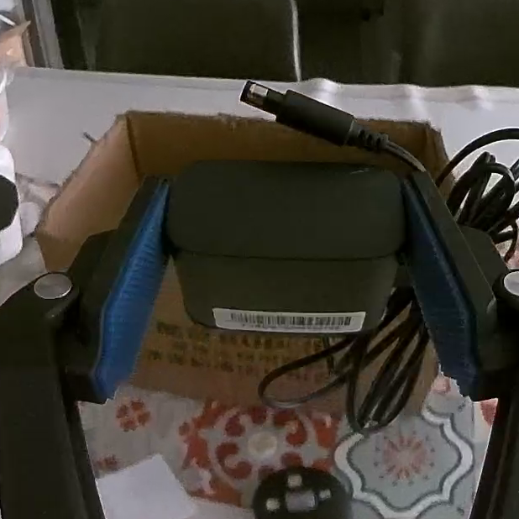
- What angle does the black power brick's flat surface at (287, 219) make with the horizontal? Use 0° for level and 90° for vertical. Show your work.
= Normal (right, down, forward): [-0.04, -0.39, -0.92]
Up: [-0.08, -0.70, -0.71]
Result: 22°
